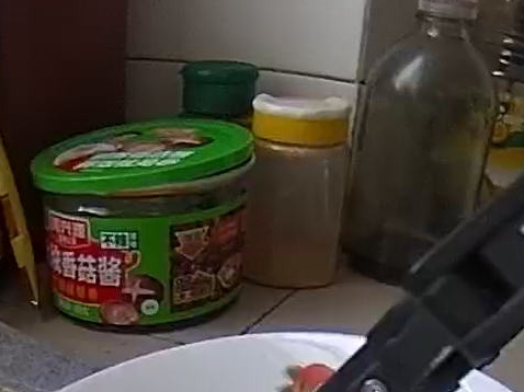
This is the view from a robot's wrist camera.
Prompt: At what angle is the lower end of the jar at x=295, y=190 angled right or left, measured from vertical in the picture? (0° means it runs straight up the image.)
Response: 3 degrees left

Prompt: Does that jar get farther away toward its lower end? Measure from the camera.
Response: yes

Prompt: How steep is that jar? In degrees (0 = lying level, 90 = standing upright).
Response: 84 degrees

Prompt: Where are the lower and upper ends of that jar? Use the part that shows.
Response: x=290, y=288 and x=301, y=94

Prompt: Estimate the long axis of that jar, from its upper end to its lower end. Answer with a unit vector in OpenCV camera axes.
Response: (-0.03, 0.98, 0.20)

